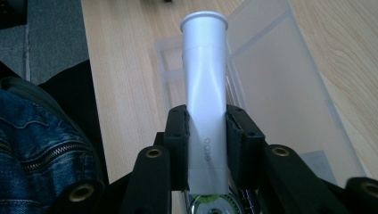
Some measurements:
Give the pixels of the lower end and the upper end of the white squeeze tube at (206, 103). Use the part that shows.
(210, 194) and (202, 11)
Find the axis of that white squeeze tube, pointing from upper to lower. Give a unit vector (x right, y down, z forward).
x=0.03, y=0.99, z=-0.14
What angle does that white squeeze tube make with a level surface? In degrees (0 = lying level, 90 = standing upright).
10°
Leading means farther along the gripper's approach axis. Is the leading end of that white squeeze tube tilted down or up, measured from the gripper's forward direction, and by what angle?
Up by 64°
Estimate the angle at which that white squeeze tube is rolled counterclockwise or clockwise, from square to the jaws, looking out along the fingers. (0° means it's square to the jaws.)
Counterclockwise by 2°
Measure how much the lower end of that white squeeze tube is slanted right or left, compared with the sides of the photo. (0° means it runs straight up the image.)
Right by 2°
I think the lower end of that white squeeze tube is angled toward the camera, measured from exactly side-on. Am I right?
Yes
